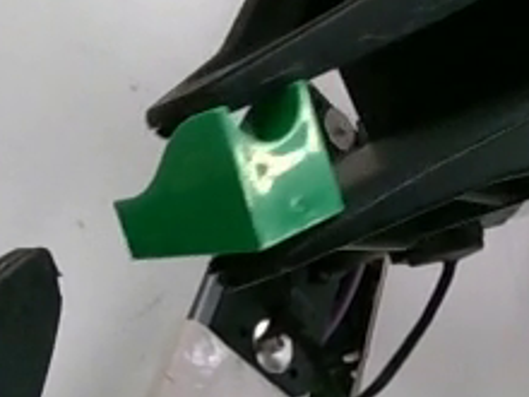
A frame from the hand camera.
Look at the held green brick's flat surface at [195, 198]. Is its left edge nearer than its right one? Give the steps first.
Normal (right, down, forward): x=-0.70, y=0.31, z=-0.64
Result: no
